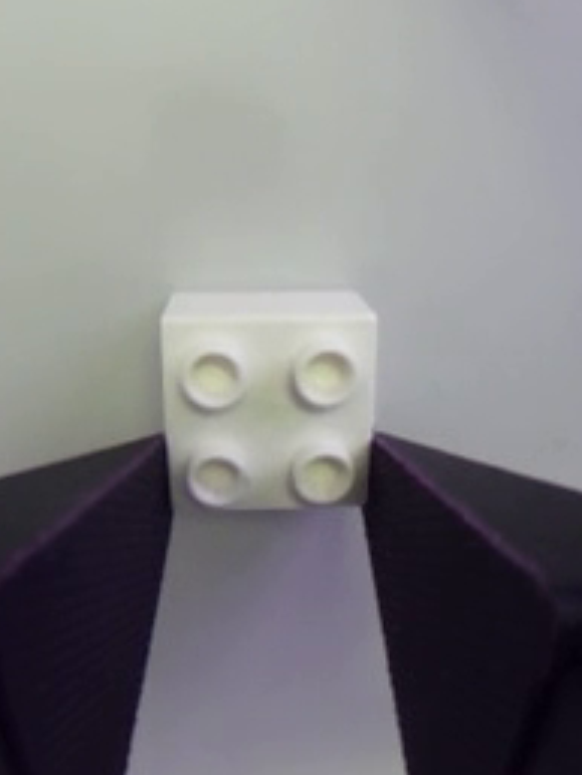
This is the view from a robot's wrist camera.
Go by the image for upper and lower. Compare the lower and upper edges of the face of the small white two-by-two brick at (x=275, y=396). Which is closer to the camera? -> Upper
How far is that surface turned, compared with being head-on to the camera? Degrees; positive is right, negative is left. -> 2
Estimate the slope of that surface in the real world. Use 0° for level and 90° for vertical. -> 3 degrees
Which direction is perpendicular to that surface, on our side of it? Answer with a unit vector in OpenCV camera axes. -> [0.05, 0.27, -0.96]
